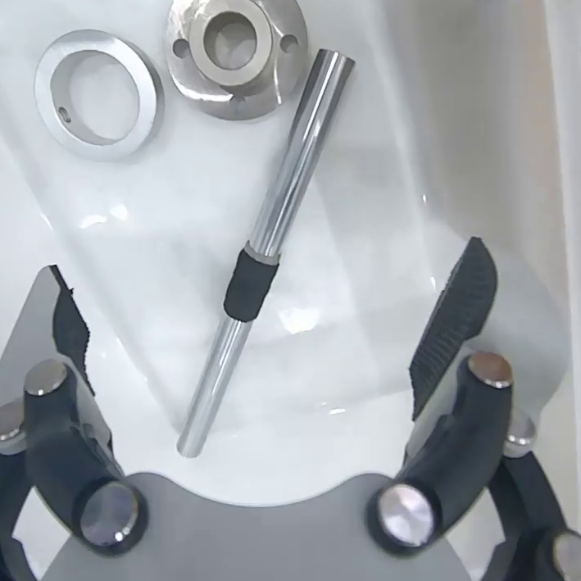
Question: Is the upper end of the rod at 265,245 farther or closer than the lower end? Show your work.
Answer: Ends: upper 335,50; lower 188,458
Axis, lower to upper (right, down, forward): (0.33, -0.81, -0.49)
Result: Closer.

